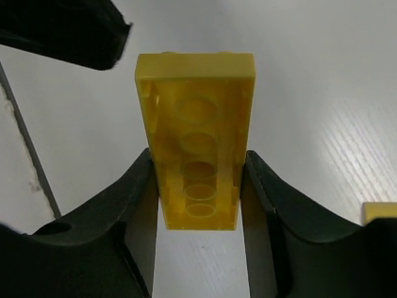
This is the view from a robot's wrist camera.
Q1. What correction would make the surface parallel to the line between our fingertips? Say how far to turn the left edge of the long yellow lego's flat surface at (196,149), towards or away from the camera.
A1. Turn it 1° towards the camera.

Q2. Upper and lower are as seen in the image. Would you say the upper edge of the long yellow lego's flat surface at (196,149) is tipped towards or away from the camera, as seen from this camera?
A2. Towards the camera.

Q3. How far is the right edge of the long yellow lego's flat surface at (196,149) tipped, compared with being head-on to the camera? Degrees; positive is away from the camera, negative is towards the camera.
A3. -2

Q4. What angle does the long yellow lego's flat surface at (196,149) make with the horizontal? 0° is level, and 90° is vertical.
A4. 50°.

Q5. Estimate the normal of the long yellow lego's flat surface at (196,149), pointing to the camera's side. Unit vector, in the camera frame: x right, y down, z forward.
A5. [-0.02, 0.79, -0.62]

